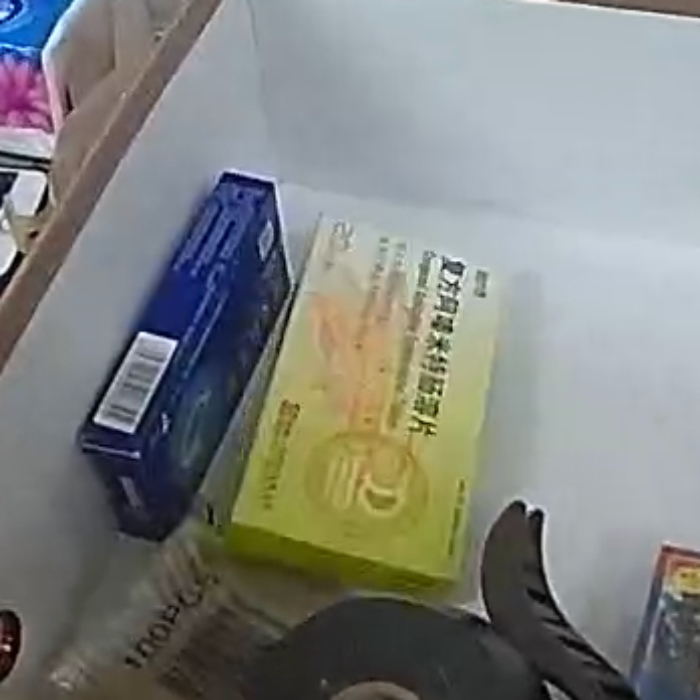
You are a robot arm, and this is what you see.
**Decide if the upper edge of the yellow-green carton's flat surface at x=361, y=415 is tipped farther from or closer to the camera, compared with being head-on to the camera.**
farther

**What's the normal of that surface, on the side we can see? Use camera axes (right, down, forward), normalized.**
x=-0.06, y=-0.65, z=-0.75

